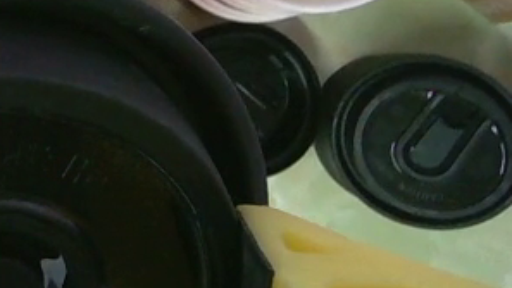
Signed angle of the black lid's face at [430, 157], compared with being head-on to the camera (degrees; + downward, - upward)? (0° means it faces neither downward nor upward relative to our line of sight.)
13

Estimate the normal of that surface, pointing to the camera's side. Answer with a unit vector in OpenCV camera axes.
[0.00, 0.22, -0.98]

